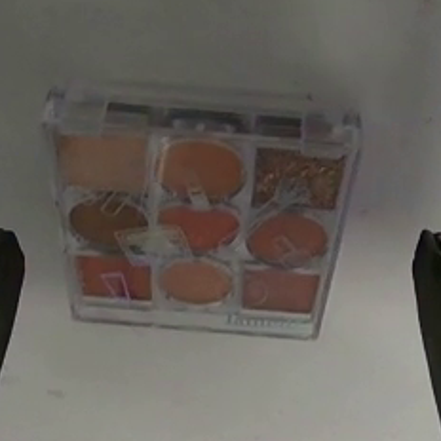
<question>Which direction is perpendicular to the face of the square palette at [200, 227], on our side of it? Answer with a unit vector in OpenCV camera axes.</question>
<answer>x=-0.08, y=0.75, z=-0.66</answer>
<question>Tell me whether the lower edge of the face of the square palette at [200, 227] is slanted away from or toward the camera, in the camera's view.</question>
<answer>away</answer>
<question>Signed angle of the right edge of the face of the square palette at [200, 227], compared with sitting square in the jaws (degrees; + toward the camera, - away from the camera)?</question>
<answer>3</answer>
